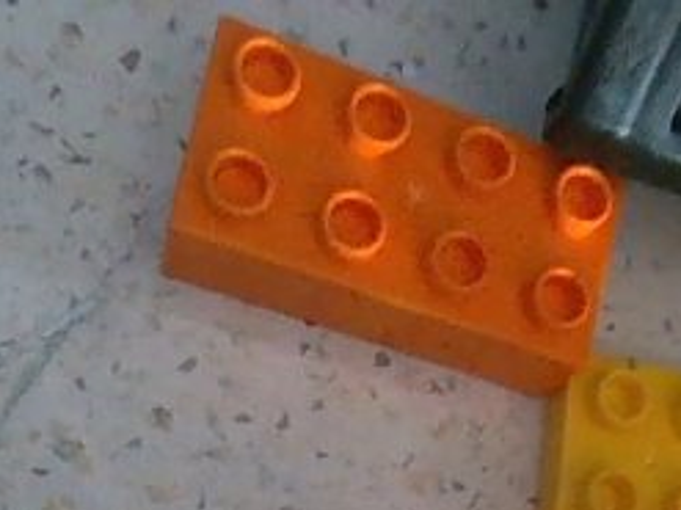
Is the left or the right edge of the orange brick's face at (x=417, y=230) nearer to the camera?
left
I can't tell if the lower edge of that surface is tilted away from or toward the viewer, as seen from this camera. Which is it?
toward
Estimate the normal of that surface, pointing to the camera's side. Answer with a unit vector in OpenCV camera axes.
(0.20, -0.30, -0.93)
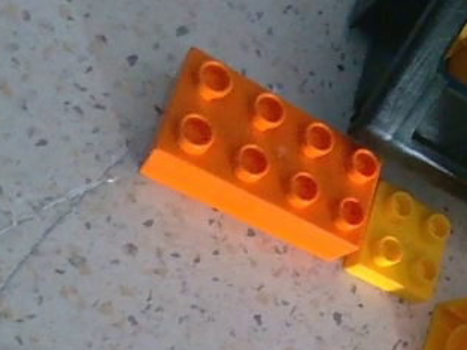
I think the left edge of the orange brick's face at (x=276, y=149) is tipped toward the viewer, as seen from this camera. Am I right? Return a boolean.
true
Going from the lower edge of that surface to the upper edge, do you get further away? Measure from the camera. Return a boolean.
true
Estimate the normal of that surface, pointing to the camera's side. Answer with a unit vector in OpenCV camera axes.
(0.35, -0.29, -0.89)
